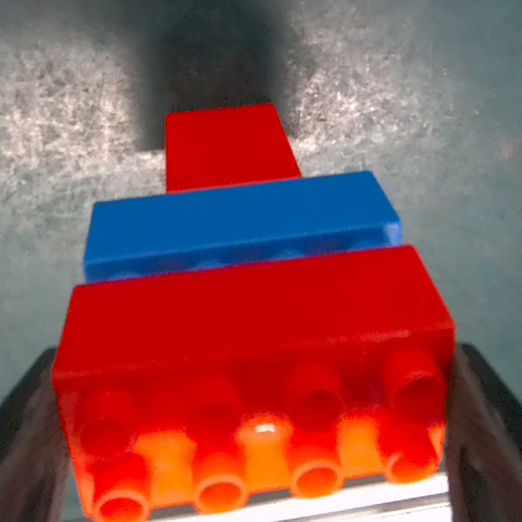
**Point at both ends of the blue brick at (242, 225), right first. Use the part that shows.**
(397, 204) and (83, 245)

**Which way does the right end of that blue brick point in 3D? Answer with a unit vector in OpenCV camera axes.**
x=0.98, y=-0.13, z=0.13

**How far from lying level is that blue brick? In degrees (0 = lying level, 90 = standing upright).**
2°

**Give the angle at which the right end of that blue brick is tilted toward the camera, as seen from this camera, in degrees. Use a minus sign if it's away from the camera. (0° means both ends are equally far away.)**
-7

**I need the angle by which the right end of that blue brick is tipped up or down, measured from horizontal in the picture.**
up by 7°

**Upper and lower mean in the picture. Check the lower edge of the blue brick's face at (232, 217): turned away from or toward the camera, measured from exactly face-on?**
toward the camera

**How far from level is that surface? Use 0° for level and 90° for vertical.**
83°

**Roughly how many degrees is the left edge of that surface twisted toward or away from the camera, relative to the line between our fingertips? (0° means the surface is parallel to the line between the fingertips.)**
0°

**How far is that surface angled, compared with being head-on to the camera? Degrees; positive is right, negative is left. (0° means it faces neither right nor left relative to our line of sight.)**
-2

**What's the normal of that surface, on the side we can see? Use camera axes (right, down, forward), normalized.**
x=0.00, y=-0.69, z=-0.72

